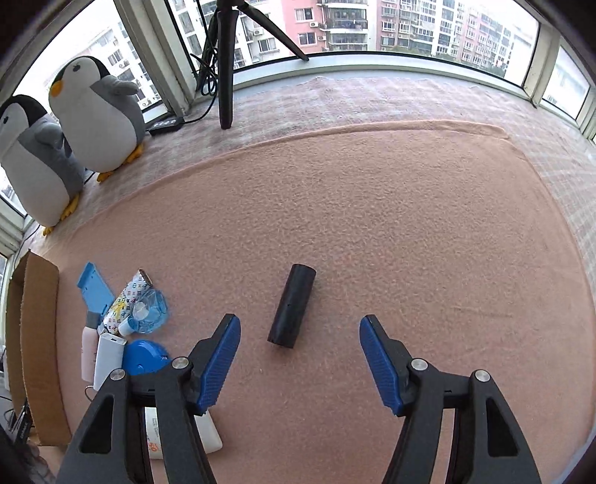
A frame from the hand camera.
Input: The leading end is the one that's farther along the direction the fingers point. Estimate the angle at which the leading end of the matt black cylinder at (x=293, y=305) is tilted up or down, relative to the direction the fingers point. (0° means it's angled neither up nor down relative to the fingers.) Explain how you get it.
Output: Ends: upper (x=305, y=265); lower (x=280, y=345)
Axis, lower to upper (right, down, forward): (0.29, -0.87, 0.39)
Fingers: (0.00, -0.19, 0.98)
Result: 55 deg up
